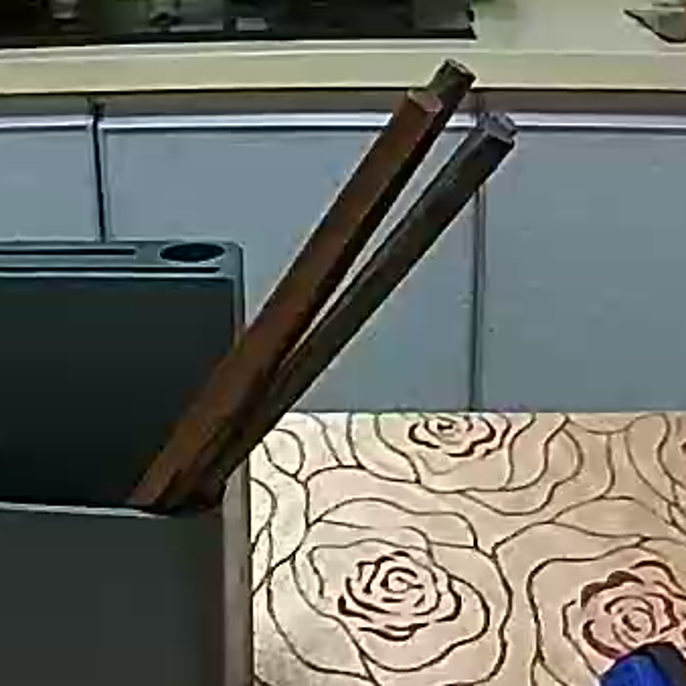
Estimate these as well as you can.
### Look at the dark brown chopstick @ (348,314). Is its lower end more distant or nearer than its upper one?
more distant

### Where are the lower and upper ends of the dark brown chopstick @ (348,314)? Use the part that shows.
(184,504) and (506,120)

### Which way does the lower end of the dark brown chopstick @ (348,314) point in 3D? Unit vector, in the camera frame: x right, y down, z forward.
(-0.56, 0.65, 0.51)

